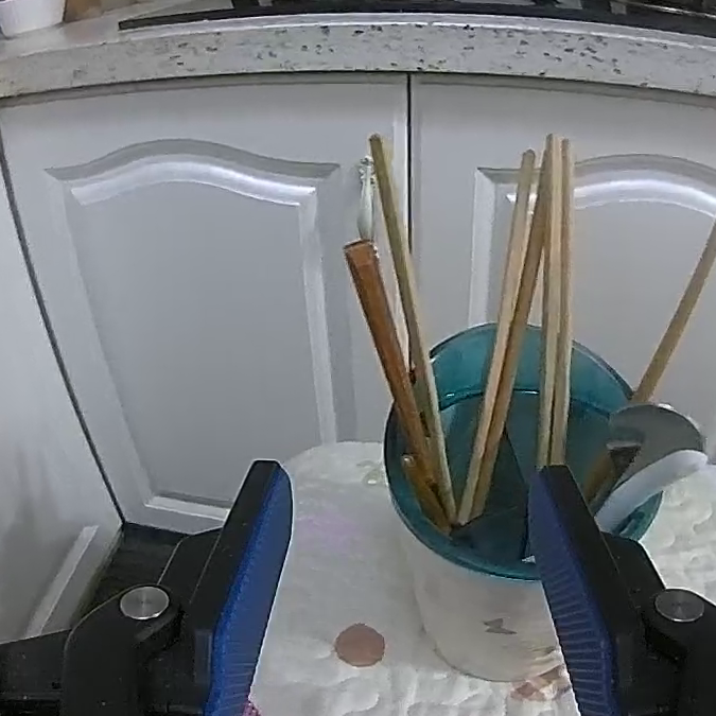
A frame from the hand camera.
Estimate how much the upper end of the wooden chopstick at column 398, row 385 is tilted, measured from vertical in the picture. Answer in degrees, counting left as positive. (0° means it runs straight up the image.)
15
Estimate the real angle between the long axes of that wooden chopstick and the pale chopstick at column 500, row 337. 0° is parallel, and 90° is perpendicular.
30 degrees
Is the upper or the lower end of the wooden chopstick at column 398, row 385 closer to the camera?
upper
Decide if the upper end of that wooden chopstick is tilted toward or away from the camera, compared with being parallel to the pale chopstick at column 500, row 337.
toward
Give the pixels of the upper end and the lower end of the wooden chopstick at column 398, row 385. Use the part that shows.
column 358, row 240 and column 439, row 530
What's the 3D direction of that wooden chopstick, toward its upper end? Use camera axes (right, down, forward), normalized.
x=-0.26, y=-0.85, z=-0.46
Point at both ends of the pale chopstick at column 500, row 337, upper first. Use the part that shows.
column 532, row 151 and column 464, row 522
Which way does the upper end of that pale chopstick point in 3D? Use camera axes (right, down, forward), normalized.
x=0.15, y=-0.97, z=-0.18
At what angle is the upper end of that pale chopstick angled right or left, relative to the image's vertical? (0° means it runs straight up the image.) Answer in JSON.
{"direction": "right", "degrees": 10}
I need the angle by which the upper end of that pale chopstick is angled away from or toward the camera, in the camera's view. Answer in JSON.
{"direction": "toward", "degrees": 7}
